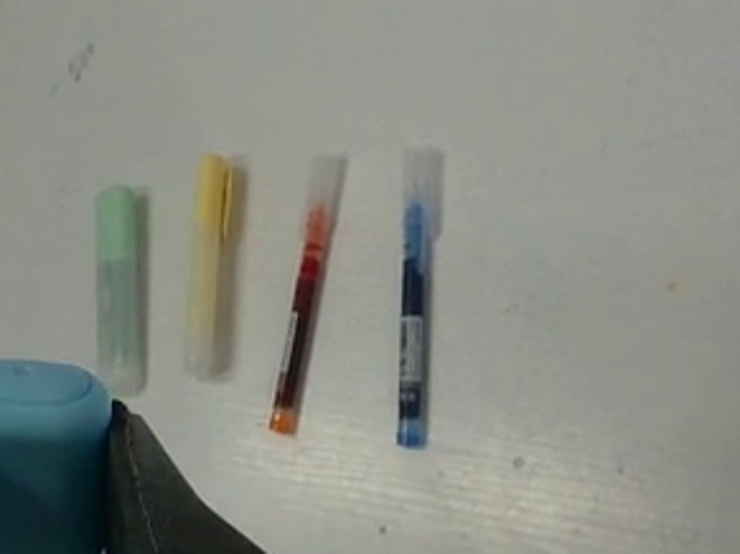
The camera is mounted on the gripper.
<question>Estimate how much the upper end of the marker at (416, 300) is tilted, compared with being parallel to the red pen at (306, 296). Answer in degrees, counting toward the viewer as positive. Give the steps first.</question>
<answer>Ends: upper (423, 151); lower (409, 448)
Axis, lower to upper (right, down, forward): [0.05, -0.93, 0.36]
Other ends: upper (331, 157); lower (280, 433)
Other axis, lower to upper: [0.15, -0.94, 0.30]
Result: -3</answer>
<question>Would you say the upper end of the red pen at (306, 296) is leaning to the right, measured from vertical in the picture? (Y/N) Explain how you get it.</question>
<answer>Ends: upper (331, 157); lower (280, 433)
Result: Y</answer>
